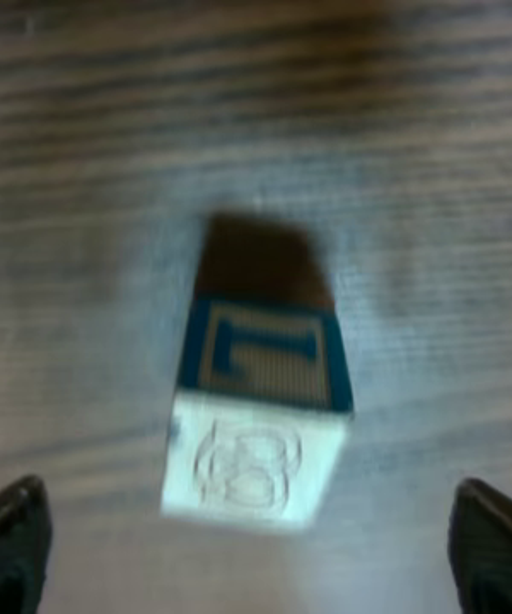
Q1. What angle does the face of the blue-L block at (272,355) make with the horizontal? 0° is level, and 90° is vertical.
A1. 90 deg

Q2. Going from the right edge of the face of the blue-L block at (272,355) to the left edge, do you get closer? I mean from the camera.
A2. yes

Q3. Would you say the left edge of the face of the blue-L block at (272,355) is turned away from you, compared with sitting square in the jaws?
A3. no

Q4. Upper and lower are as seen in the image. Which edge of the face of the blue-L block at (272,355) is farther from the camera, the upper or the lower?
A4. upper

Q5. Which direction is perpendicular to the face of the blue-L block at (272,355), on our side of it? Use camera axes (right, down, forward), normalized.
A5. [0.17, -0.81, -0.56]

